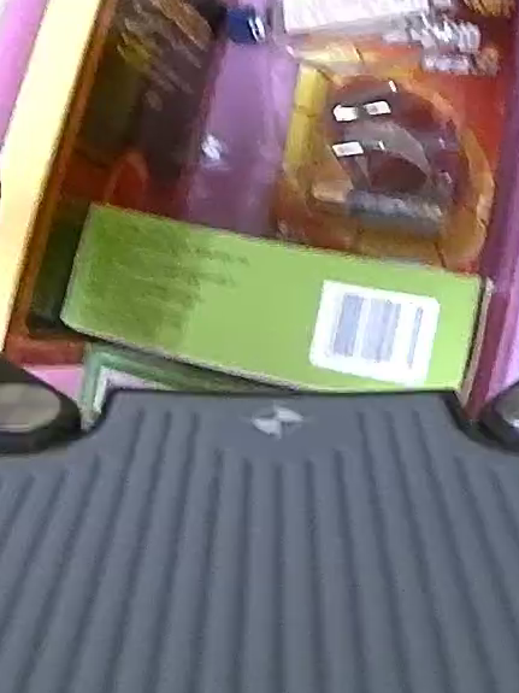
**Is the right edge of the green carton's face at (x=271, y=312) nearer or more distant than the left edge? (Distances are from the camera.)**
Nearer

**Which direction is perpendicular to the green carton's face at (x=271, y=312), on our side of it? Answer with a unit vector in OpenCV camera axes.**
(-0.25, 0.01, -0.97)

